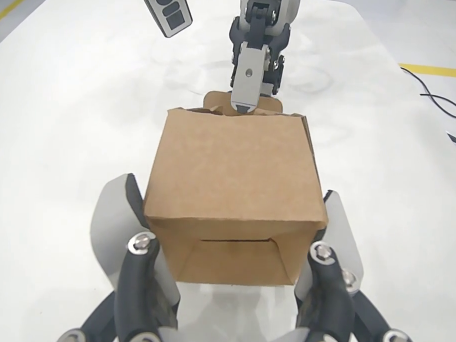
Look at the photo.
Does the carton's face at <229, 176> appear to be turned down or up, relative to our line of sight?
up
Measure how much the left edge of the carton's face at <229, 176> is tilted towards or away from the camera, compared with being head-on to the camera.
1° towards the camera
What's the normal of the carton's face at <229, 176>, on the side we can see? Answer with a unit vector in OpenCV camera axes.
x=0.01, y=-0.68, z=-0.73
